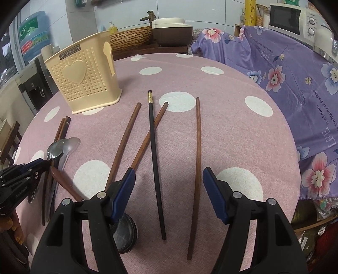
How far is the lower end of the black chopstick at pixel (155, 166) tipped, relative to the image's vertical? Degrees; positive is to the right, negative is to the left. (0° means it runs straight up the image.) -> 6
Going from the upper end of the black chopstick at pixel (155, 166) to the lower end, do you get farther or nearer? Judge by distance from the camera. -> nearer
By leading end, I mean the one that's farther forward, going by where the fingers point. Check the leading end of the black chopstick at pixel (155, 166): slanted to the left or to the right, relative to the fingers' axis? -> to the left
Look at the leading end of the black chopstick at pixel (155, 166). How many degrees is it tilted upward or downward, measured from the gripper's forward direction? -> 36° upward
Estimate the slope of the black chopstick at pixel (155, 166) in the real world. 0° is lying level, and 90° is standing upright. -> 1°
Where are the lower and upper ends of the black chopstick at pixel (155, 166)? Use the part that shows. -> (164, 240) and (150, 90)
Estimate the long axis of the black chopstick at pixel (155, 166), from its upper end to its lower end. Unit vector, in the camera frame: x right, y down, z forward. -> (0.14, 0.77, -0.62)
